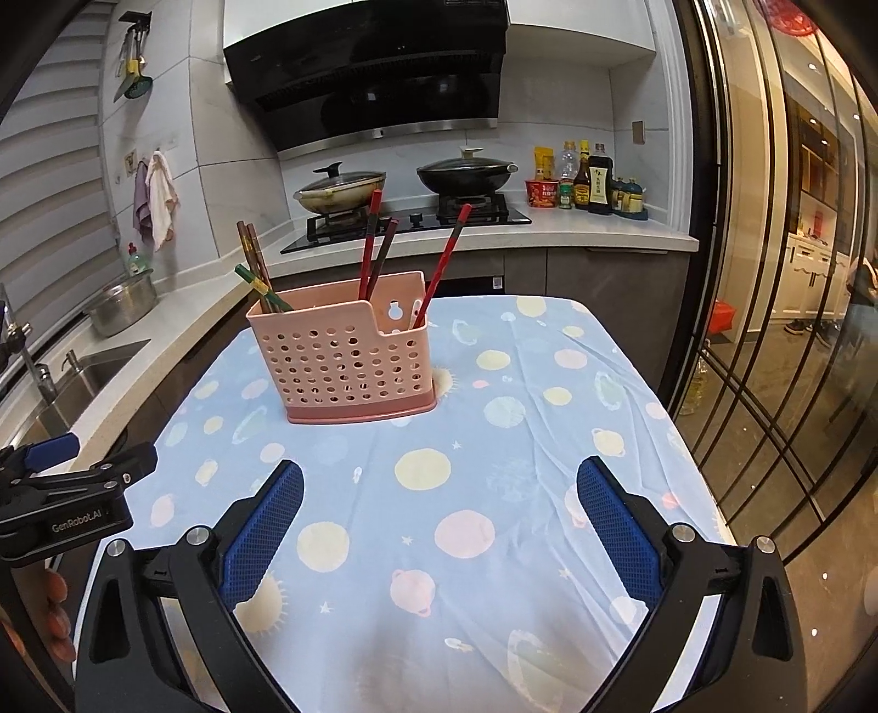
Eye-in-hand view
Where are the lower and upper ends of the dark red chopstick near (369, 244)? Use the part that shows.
(361, 299) and (377, 189)
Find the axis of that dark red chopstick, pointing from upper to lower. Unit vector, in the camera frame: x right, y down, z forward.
(-0.21, 0.81, 0.54)
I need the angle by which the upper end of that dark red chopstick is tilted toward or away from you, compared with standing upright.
toward me by 4 deg
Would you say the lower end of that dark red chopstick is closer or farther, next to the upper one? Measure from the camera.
farther
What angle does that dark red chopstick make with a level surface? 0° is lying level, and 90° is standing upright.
73 deg
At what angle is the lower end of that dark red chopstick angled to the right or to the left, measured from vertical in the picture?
to the left by 8 deg
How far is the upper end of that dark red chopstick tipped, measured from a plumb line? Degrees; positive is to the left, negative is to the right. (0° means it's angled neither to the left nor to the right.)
-16
